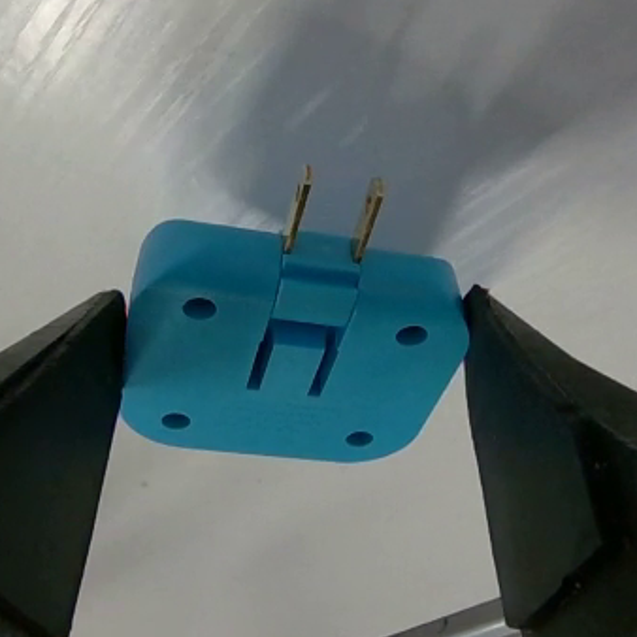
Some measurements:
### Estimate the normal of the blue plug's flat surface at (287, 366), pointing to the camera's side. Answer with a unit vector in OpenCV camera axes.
(0.02, 0.73, -0.68)

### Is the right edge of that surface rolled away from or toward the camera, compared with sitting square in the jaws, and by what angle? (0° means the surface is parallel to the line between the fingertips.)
2° away.

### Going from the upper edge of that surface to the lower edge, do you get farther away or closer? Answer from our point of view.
Farther away.

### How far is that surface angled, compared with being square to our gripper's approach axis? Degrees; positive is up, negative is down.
10

